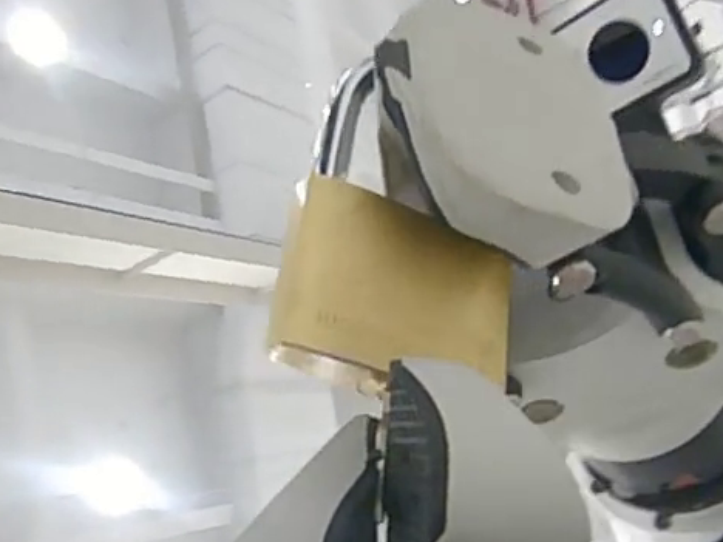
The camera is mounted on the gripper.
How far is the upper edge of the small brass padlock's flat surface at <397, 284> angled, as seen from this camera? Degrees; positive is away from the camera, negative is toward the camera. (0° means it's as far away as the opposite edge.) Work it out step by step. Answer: Normal (right, down, forward): x=0.38, y=-0.44, z=-0.81
Result: 28
